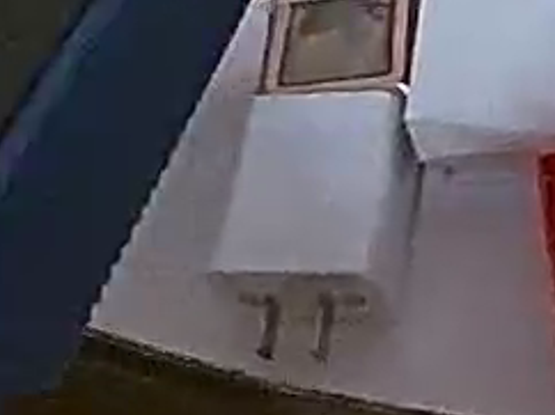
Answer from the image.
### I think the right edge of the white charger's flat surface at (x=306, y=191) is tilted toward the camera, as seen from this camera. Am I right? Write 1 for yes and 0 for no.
1

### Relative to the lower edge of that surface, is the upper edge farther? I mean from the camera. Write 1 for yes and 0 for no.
1

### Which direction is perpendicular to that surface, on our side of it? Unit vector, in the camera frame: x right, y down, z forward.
[-0.34, -0.57, -0.74]

